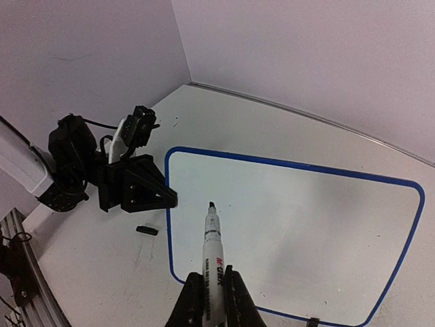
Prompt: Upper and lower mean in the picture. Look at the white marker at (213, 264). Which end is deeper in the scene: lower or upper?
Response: upper

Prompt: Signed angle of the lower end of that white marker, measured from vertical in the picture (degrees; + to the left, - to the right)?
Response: -3

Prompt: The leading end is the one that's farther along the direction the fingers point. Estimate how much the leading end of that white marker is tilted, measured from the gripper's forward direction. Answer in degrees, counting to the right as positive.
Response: -2

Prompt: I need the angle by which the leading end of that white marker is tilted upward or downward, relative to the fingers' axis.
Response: down by 4°

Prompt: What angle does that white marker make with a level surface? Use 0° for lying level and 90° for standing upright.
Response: 23°

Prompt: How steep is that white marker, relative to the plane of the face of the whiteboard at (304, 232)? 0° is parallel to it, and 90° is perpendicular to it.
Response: 60°

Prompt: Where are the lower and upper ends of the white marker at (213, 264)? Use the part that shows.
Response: (216, 326) and (211, 202)

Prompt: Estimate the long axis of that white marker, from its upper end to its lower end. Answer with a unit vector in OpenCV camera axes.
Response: (0.05, 0.38, -0.92)

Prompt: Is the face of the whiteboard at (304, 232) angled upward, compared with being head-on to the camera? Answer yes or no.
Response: no

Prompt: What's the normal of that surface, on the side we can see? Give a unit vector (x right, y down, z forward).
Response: (-0.44, 0.23, -0.87)

